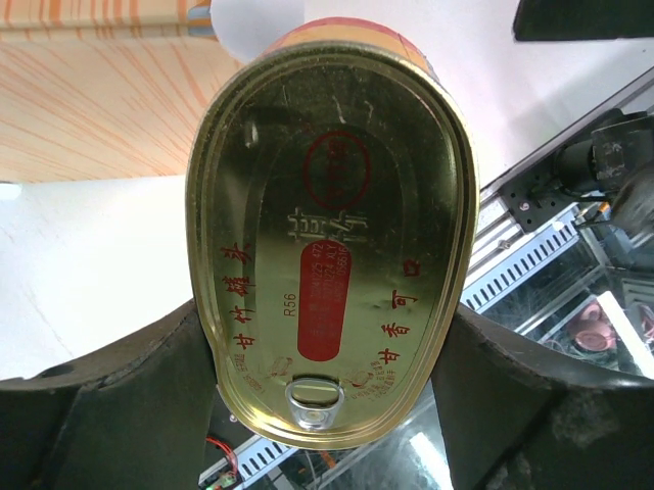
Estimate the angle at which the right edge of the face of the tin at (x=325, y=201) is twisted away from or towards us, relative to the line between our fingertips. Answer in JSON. {"direction": "towards", "degrees": 3}
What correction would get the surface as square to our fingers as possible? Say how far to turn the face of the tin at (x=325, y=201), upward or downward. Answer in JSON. {"turn": "down", "degrees": 20}
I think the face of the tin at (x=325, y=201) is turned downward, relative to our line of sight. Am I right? Yep
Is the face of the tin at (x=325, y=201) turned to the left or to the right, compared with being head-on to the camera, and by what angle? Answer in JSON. {"direction": "left", "degrees": 3}
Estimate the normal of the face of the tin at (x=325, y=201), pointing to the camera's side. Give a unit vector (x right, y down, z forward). (-0.05, 0.50, -0.87)
